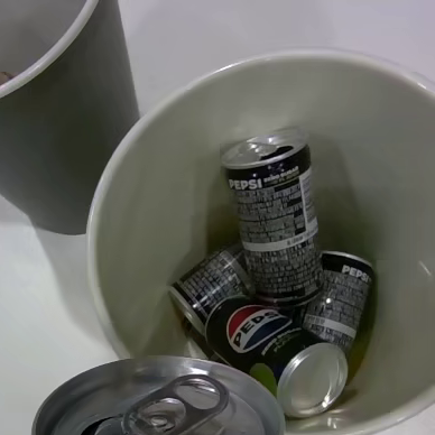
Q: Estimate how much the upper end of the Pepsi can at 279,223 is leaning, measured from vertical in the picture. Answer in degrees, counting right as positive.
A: -10
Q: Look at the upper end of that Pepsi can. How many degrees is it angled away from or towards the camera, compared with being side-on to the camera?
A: towards the camera by 18 degrees
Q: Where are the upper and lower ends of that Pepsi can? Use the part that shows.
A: 263,134 and 293,305
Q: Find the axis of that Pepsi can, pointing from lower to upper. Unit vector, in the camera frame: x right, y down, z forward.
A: (-0.25, -0.93, -0.25)
